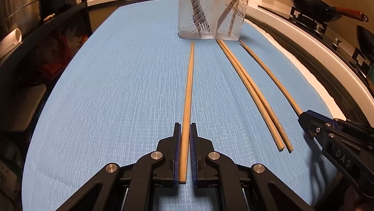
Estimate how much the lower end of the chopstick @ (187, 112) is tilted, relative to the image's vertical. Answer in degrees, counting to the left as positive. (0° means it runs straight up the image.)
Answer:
4
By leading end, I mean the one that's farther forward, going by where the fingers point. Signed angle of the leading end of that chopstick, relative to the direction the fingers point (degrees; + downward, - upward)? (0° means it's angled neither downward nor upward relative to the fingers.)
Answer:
-26
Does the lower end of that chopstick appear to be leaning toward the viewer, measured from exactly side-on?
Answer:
Yes.
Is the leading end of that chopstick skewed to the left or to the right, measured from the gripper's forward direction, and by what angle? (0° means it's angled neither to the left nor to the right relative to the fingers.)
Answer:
Right by 5°.
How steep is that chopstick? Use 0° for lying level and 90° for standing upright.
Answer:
2°.
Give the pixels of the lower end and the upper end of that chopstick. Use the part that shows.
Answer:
(181, 183) and (192, 40)
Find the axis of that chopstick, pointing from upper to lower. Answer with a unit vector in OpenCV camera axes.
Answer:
x=-0.06, y=0.73, z=-0.68
